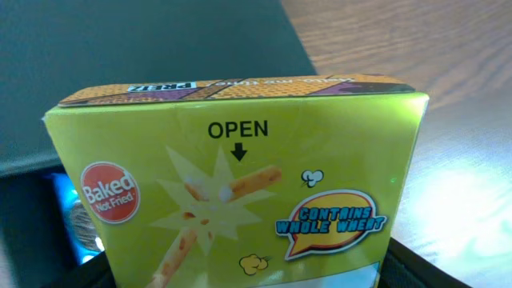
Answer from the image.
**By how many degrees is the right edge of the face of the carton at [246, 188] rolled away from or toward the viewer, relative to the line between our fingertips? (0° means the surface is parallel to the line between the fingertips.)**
Away by 4°

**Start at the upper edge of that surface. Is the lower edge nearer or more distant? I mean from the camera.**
More distant

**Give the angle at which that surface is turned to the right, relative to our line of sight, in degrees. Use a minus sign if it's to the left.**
2

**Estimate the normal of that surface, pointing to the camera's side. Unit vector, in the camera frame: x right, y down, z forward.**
(0.06, 0.37, -0.93)

